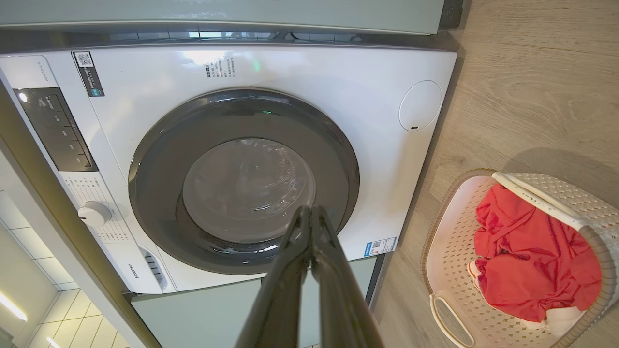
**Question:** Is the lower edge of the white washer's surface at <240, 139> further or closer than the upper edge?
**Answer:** Further.

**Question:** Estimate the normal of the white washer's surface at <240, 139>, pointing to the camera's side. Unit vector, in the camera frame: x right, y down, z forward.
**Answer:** [0.23, 0.50, -0.84]

